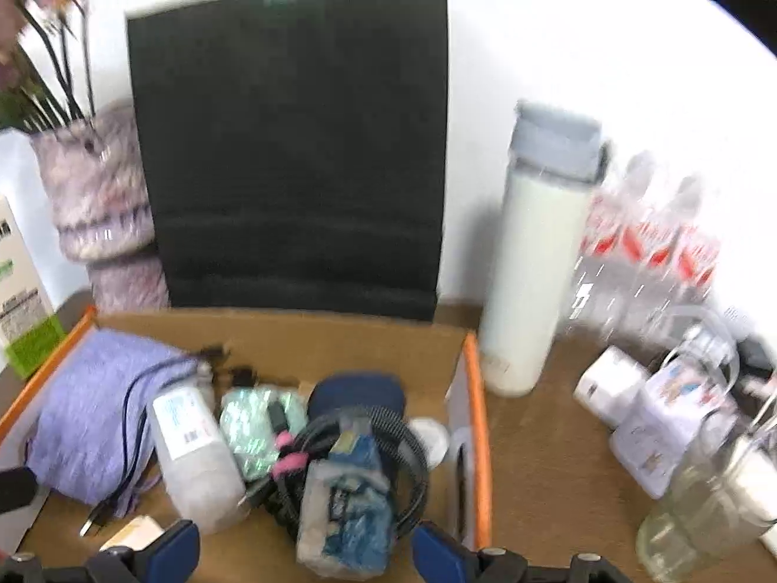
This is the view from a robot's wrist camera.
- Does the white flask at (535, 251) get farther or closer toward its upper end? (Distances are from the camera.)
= closer
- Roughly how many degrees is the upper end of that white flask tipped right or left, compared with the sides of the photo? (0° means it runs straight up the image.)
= right by 11 degrees
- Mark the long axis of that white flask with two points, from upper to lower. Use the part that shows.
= (554, 108) and (500, 394)
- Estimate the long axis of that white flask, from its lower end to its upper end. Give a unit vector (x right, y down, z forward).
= [0.03, -0.86, -0.51]
